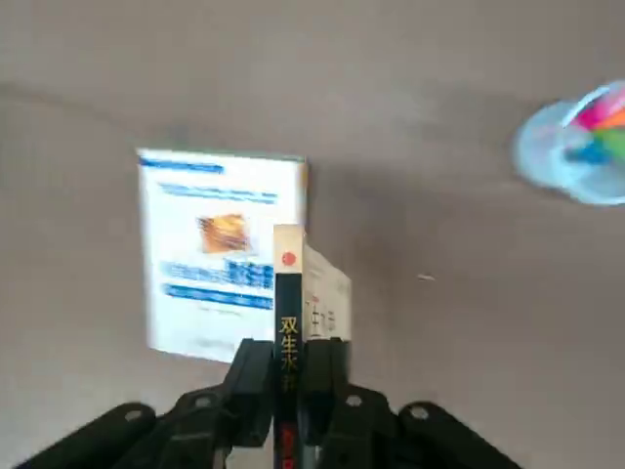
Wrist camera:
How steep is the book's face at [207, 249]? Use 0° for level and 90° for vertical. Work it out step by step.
Normal (right, down, forward): [-0.18, 0.24, -0.95]
Up: [-0.17, 0.24, -0.96]
Result: 1 degree

